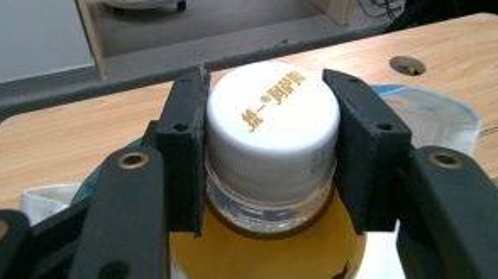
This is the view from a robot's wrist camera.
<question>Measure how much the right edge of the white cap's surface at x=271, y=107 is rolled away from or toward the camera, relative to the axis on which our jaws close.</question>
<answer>2° toward the camera</answer>
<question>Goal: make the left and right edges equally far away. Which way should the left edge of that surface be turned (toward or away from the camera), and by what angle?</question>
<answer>turn it 4° away from the camera</answer>
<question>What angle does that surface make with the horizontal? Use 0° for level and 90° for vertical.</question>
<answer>5°</answer>
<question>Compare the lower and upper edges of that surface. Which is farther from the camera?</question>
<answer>the upper edge</answer>
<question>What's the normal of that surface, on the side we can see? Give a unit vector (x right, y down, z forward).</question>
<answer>[0.01, -0.64, -0.77]</answer>
